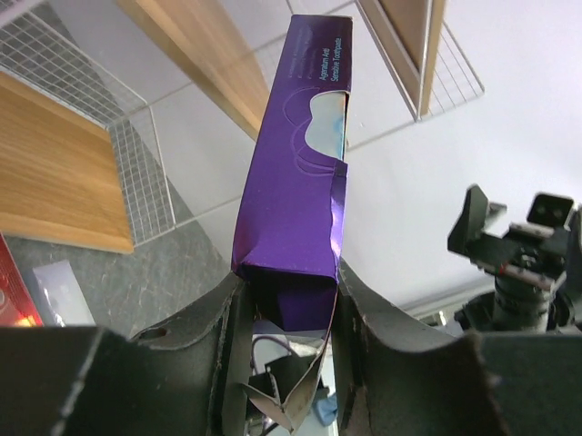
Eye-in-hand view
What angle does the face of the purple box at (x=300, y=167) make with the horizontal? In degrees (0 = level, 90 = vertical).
69 deg.

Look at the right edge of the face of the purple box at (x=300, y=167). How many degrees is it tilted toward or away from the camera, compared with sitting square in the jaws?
Away by 2 deg.

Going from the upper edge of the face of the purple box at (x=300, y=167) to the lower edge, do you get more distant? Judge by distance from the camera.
No.

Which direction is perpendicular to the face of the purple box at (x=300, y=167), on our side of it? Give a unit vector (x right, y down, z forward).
[0.01, -0.58, -0.81]

